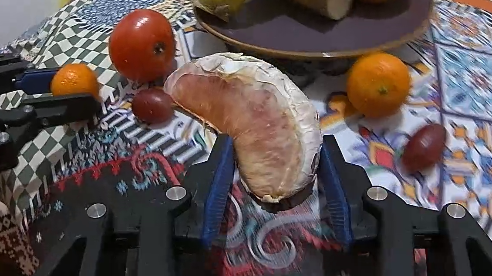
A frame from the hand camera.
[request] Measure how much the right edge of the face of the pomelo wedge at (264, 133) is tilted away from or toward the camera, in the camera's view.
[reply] Toward the camera by 28°
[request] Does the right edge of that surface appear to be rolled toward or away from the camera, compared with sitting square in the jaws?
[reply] Toward the camera
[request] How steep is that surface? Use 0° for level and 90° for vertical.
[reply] 29°
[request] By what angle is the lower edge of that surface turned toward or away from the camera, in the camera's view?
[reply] Toward the camera by 13°
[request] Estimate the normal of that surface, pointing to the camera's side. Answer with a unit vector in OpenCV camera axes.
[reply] x=-0.52, y=-0.18, z=-0.83
